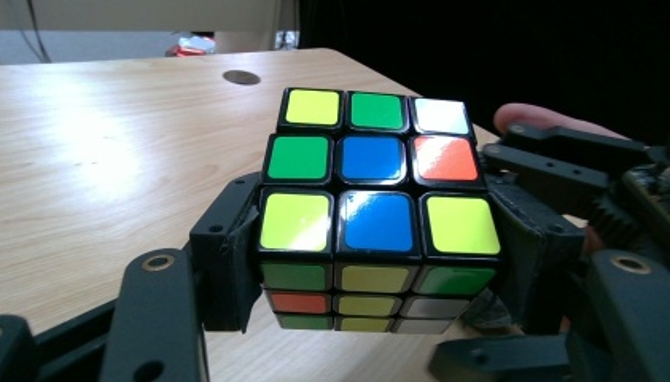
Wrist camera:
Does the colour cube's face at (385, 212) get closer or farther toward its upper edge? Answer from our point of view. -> Farther.
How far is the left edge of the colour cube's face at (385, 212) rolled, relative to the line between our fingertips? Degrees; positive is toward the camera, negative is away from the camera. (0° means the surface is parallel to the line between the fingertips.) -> 0
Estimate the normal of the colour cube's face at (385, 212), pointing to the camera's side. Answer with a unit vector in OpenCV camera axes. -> [0.00, -0.54, -0.84]
